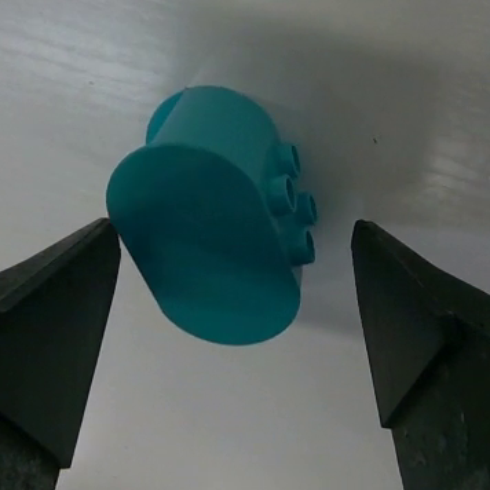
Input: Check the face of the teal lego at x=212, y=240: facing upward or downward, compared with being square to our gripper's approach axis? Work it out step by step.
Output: Normal (right, down, forward): x=-0.15, y=0.63, z=-0.76
Fingers: x=0.02, y=-0.85, z=0.52
Result: Upward.
